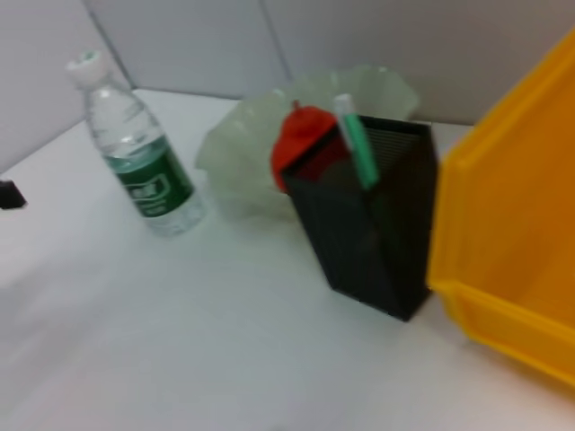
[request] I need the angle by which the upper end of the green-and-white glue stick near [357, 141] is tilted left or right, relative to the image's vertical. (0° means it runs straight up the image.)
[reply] 20 degrees left.
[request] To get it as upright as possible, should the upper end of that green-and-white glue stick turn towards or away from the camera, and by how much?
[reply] Turn it 24 degrees towards the camera.
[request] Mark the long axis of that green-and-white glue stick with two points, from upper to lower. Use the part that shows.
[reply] [340, 94] and [373, 187]
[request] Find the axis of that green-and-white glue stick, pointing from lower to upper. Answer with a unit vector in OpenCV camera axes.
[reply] [-0.37, -0.91, -0.19]
